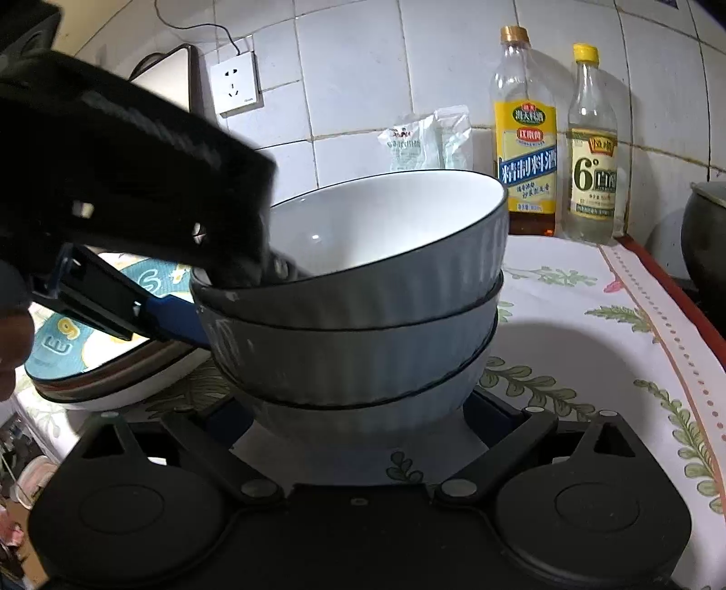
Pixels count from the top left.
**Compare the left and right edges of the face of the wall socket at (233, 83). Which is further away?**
Left

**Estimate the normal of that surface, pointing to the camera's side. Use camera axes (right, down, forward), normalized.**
(-0.32, 0.45, -0.83)

